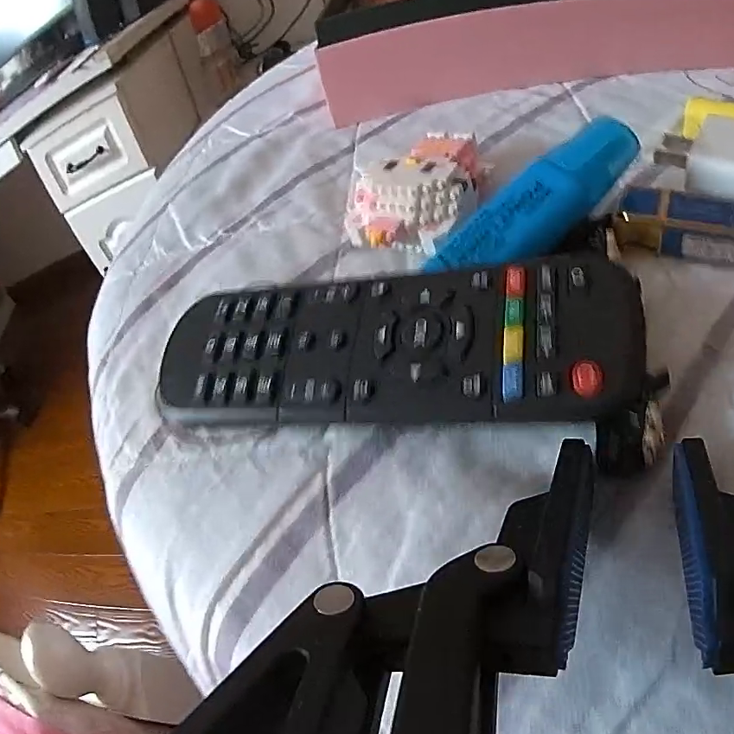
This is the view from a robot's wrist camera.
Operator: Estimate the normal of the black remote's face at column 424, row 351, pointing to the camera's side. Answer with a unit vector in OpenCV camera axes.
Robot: [-0.42, -0.41, -0.81]
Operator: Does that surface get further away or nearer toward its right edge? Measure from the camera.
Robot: Nearer.
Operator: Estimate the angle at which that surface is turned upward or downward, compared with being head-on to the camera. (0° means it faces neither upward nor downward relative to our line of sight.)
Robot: 28° up.
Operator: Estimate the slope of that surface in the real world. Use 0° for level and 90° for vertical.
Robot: 11°.
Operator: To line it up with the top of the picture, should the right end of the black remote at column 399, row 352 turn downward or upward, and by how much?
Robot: Turn it 4° down.
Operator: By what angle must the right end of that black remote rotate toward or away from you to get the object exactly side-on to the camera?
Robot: Turn it 29° away from me.
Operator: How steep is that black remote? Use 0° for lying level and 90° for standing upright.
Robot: 3°.
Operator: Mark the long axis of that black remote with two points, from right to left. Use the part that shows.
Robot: column 648, row 333 and column 155, row 368
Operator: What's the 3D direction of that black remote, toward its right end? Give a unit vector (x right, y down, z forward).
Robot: [0.90, -0.06, -0.44]
